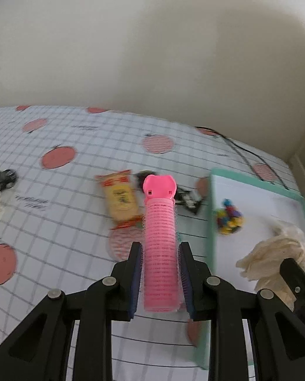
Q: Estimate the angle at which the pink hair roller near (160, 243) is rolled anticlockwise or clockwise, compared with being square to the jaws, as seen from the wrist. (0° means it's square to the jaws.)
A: Anticlockwise by 3°.
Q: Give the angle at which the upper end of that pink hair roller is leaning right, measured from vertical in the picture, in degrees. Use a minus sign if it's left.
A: -2
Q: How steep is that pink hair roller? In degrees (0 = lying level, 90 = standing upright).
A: 8°.
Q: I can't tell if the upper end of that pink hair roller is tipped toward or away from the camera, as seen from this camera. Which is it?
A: Away from the camera.
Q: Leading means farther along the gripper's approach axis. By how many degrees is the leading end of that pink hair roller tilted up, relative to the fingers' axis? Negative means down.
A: 46
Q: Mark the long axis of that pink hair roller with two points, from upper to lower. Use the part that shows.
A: (157, 174) and (162, 311)
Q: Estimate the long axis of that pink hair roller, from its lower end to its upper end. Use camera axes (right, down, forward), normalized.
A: (-0.02, -0.85, 0.53)
